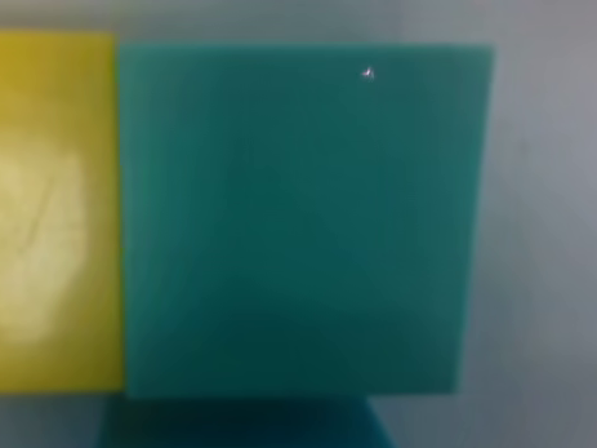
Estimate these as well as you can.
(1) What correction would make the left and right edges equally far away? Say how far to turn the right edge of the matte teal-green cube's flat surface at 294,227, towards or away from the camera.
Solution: turn it 9 degrees towards the camera
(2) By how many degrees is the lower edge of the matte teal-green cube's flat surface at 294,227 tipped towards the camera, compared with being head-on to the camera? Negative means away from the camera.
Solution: -9
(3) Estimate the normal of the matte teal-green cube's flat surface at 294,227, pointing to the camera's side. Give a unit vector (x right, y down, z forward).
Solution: x=0.16, y=0.15, z=-0.98
